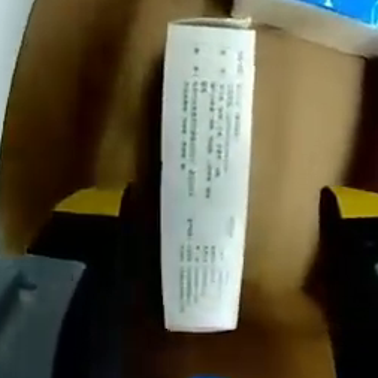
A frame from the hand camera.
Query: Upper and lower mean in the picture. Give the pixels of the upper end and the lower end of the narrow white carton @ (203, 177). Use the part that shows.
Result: (213, 18) and (195, 332)
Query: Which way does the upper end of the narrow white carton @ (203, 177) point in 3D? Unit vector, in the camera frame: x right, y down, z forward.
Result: (0.05, -0.94, -0.33)
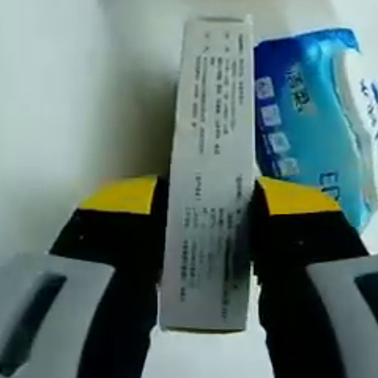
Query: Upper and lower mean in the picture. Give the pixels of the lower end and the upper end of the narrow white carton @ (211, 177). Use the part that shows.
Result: (204, 331) and (216, 18)
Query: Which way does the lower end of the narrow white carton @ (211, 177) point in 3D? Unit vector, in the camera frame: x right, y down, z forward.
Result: (-0.06, 0.99, -0.15)
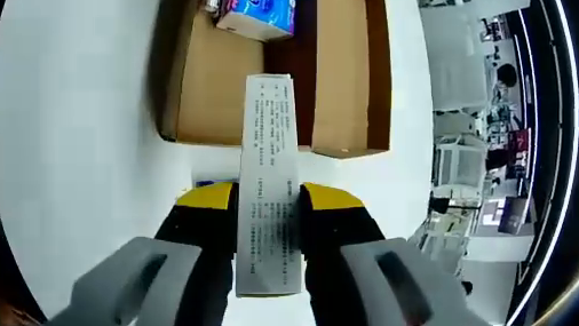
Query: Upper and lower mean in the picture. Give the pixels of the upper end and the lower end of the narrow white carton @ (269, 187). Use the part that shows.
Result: (269, 75) and (267, 296)
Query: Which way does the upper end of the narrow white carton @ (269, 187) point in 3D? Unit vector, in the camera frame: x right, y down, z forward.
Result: (-0.04, -0.93, 0.36)
